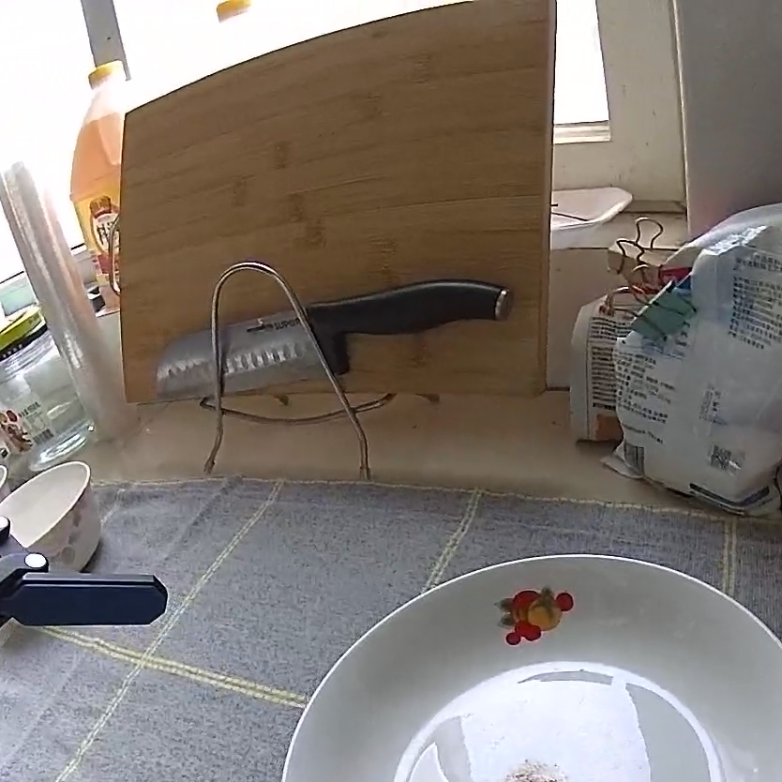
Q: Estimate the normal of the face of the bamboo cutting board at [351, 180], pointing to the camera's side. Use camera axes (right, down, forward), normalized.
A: (-0.51, 0.10, -0.85)
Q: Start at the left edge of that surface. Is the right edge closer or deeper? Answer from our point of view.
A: closer
